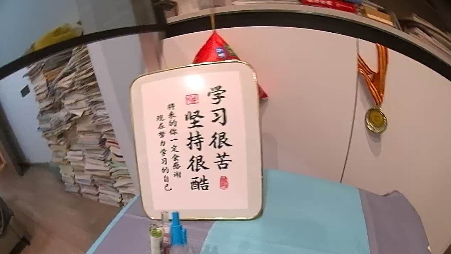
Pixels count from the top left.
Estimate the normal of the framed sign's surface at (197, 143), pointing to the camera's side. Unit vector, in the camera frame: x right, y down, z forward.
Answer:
(-0.07, -0.08, -0.99)
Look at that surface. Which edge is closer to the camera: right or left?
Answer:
right
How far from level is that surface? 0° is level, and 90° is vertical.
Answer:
64 deg
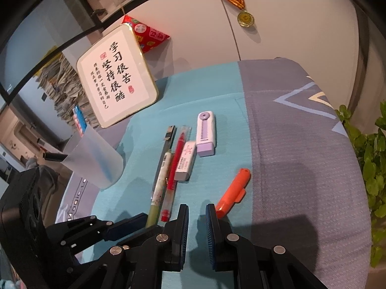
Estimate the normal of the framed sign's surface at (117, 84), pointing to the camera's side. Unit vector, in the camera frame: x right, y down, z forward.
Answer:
(-0.08, 0.39, -0.92)
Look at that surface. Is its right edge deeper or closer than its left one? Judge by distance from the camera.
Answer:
closer
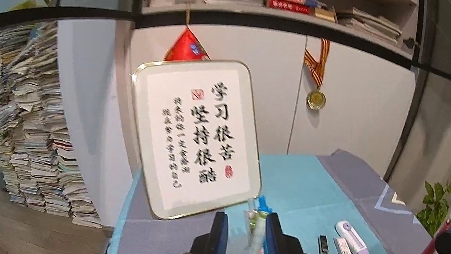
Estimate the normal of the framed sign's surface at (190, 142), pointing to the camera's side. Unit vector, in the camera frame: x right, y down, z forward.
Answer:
(0.33, -0.06, -0.94)
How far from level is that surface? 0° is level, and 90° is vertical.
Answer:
64 deg
